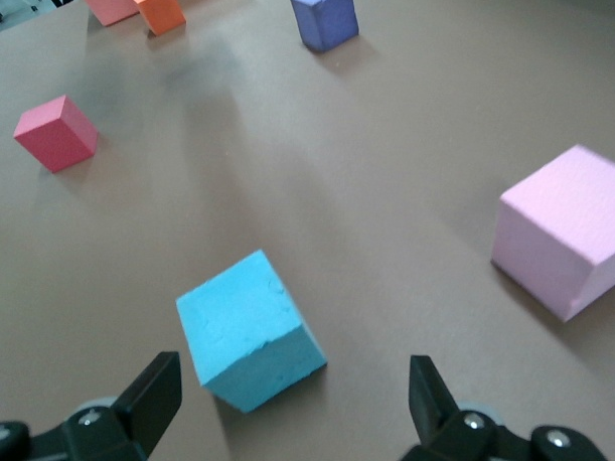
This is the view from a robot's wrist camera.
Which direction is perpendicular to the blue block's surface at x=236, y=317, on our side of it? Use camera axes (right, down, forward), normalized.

(-0.31, -0.59, -0.75)

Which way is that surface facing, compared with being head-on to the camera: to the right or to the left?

left

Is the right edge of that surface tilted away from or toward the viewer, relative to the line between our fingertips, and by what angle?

toward by 16 degrees

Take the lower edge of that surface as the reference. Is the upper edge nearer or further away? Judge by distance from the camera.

further away

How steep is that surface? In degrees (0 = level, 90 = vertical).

1 degree

